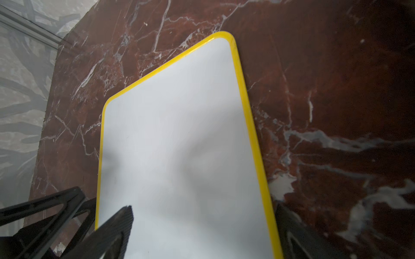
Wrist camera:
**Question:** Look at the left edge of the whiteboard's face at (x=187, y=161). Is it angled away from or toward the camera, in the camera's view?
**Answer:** away

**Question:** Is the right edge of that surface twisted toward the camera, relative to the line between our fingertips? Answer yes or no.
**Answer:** yes

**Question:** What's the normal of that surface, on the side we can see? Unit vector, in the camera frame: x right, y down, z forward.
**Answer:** x=-0.47, y=-0.17, z=-0.87

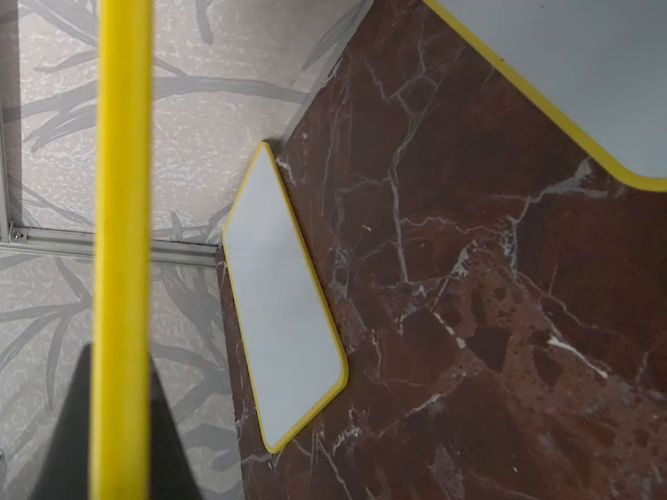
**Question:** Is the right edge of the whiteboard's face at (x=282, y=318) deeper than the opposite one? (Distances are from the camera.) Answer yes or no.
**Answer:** no

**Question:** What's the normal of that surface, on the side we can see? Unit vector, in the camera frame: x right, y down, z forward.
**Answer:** x=-0.85, y=-0.03, z=-0.52

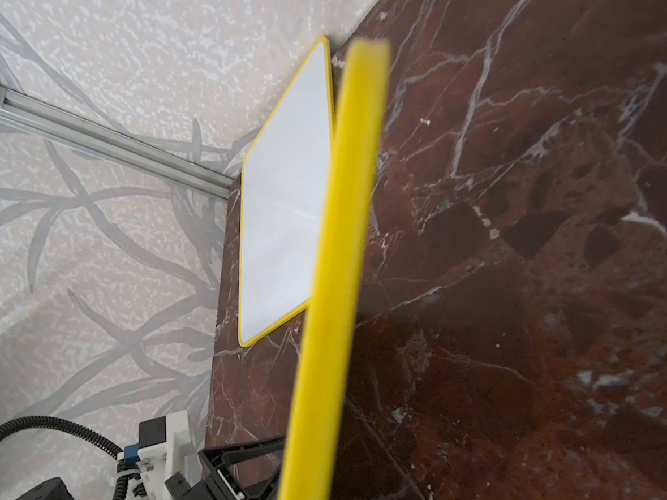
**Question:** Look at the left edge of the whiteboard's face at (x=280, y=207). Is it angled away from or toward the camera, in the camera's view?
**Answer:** away

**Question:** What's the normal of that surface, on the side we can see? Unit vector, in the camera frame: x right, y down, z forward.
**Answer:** x=-0.78, y=-0.28, z=-0.56

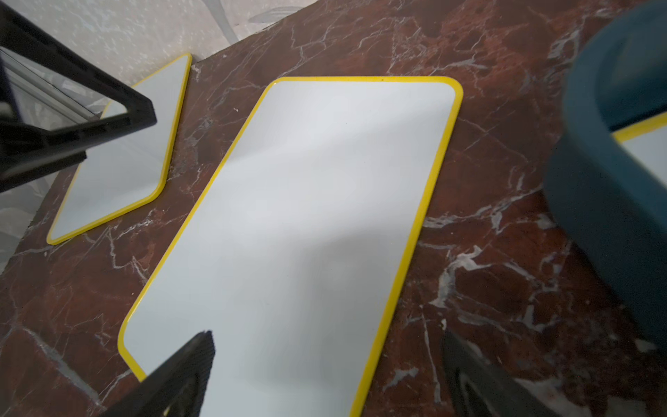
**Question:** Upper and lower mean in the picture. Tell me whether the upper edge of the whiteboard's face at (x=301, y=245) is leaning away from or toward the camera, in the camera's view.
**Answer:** away

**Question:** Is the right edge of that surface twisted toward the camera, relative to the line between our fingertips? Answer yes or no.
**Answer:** yes

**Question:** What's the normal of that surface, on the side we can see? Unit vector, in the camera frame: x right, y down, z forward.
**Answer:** x=-0.32, y=-0.43, z=-0.85

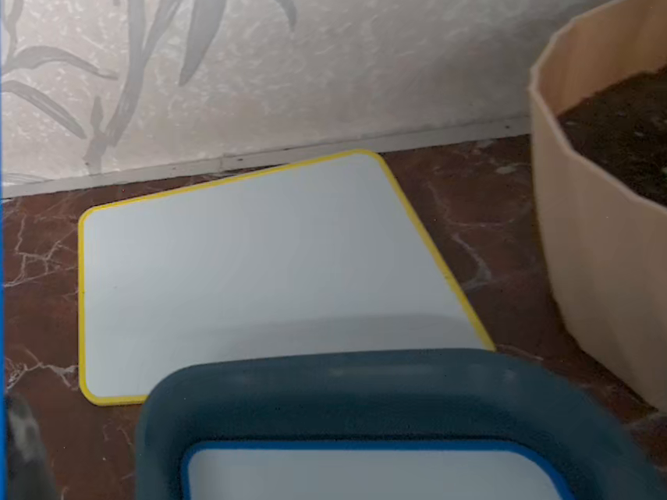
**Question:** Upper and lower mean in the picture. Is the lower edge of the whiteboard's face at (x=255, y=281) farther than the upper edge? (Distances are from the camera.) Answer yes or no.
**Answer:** no

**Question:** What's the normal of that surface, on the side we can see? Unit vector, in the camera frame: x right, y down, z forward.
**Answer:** x=-0.04, y=-0.57, z=-0.82

